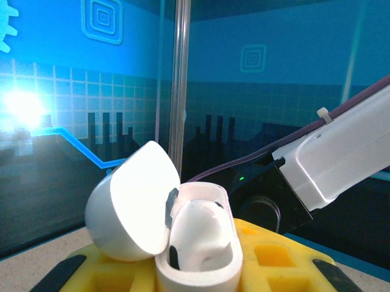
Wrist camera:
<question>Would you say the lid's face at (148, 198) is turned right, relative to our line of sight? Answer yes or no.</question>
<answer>Yes</answer>
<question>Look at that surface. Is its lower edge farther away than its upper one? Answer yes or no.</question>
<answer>No</answer>
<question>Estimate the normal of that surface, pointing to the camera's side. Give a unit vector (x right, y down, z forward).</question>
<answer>[0.83, -0.46, -0.31]</answer>
